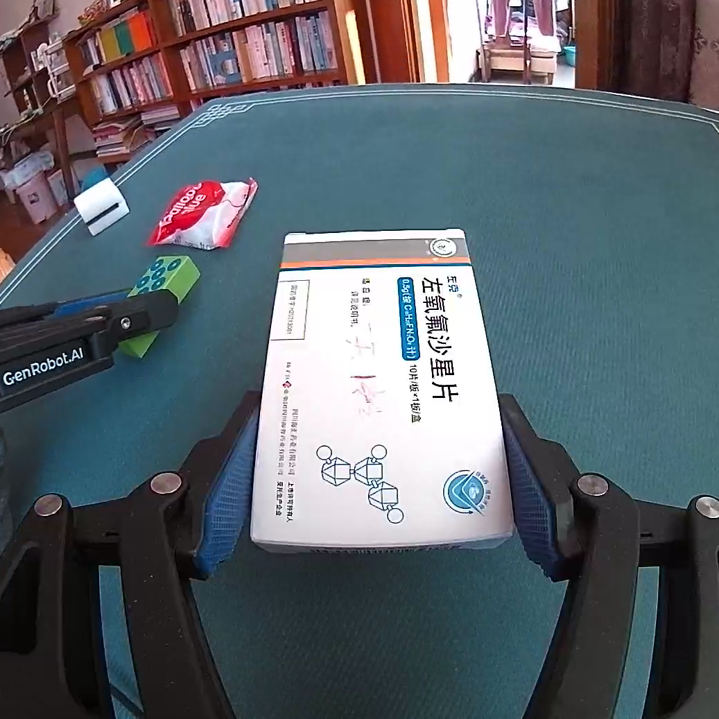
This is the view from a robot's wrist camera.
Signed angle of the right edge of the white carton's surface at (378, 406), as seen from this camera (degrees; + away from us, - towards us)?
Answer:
-1
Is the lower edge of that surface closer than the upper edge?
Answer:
yep
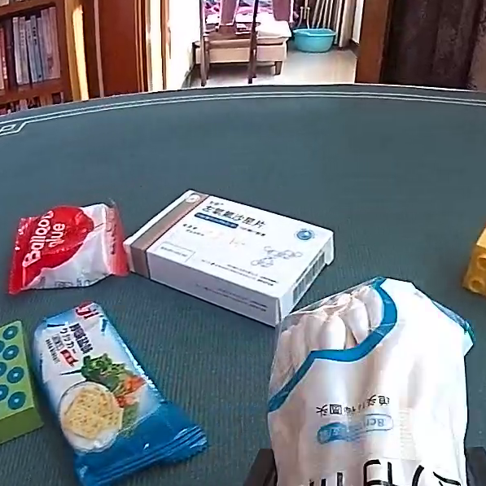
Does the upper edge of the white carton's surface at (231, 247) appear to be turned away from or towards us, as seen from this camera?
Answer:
away from us
